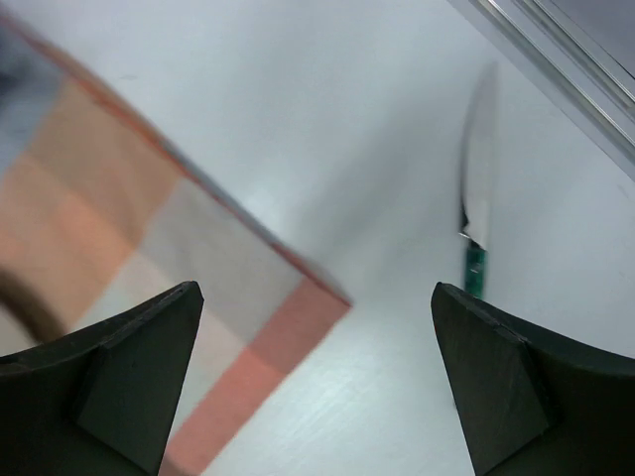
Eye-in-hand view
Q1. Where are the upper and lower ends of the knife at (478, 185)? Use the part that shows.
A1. (483, 65) and (472, 297)

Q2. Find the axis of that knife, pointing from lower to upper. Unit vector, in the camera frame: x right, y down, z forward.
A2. (0.03, -1.00, -0.07)

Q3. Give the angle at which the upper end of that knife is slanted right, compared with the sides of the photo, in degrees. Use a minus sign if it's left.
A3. 3

